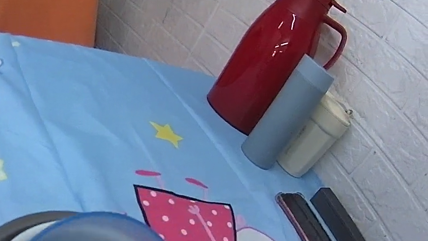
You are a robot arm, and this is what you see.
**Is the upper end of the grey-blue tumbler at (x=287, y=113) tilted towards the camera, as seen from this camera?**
Yes.

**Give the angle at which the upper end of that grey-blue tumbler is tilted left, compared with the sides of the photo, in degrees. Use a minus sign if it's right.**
-33

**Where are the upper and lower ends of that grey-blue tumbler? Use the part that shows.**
(x=317, y=63) and (x=253, y=162)

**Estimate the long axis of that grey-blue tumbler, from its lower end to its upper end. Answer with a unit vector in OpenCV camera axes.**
x=0.50, y=-0.80, z=-0.34

